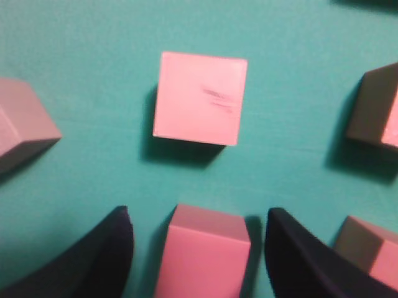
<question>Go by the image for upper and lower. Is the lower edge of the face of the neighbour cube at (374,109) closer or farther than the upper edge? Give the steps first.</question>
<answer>Normal (right, down, forward): x=-0.97, y=-0.24, z=0.00
Result: closer</answer>
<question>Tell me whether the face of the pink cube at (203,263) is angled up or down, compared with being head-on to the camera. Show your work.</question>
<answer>Normal (right, down, forward): x=-0.06, y=0.10, z=-0.99
Result: down</answer>
